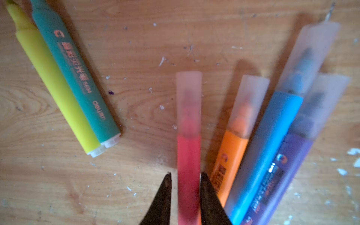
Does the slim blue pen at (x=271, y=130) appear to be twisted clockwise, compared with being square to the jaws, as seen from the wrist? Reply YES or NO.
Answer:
YES
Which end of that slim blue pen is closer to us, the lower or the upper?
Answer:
Upper
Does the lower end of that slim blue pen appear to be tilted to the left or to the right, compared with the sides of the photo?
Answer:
Left
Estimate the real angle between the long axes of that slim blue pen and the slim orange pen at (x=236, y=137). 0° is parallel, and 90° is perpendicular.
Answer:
5°
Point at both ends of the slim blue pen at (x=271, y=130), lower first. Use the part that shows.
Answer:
(x=228, y=219) and (x=323, y=22)
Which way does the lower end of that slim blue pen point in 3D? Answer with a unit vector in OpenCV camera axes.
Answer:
(-0.30, 0.92, 0.25)
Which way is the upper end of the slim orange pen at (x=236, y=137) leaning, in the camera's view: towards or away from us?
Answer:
Towards
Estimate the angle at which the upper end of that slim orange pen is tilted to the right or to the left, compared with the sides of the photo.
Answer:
18° right
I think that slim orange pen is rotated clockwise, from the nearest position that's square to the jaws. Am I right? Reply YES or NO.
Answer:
YES
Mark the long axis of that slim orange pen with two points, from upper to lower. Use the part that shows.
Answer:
(x=256, y=76) and (x=215, y=202)
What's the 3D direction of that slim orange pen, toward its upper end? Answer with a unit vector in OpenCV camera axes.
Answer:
(0.24, -0.95, -0.20)
